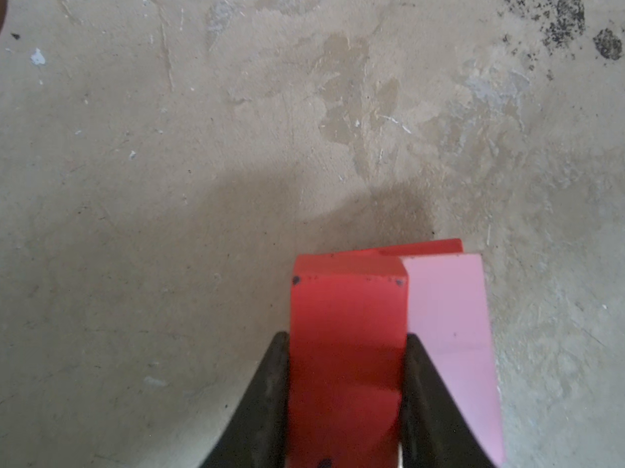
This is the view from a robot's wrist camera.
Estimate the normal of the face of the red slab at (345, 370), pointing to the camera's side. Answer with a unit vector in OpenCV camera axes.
(-0.08, 0.15, -0.99)

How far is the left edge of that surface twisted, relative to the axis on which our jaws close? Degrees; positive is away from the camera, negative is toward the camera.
0

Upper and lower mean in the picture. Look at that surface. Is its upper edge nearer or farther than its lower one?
Nearer.

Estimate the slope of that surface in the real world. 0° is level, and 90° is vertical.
13°.

